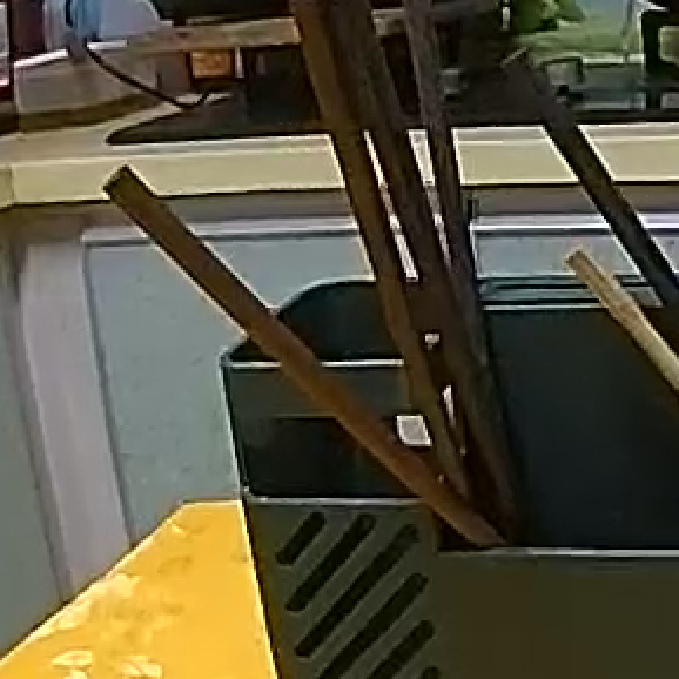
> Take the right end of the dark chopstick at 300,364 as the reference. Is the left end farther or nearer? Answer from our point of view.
Nearer.
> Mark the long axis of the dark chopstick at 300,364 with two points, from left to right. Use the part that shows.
113,174 and 493,550
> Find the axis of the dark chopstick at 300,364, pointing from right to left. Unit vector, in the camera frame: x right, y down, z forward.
[-0.68, -0.67, -0.29]
